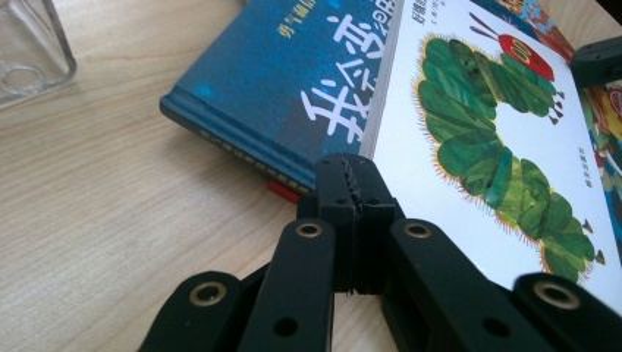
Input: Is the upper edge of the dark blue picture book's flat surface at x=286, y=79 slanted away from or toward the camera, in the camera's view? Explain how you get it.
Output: Normal (right, down, forward): x=0.33, y=-0.38, z=-0.87
Result: away
